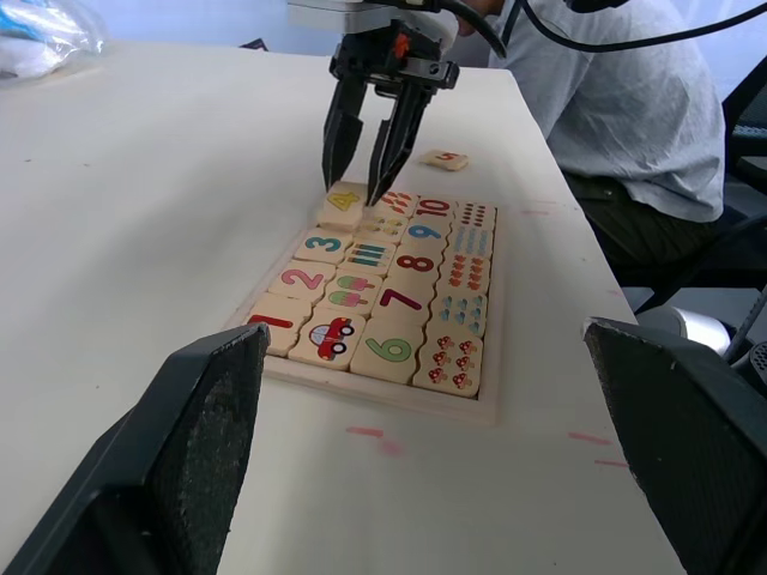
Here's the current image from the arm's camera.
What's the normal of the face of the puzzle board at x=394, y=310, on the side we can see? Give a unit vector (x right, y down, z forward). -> [0.05, -0.80, -0.60]
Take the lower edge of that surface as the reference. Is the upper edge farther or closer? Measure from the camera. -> Farther
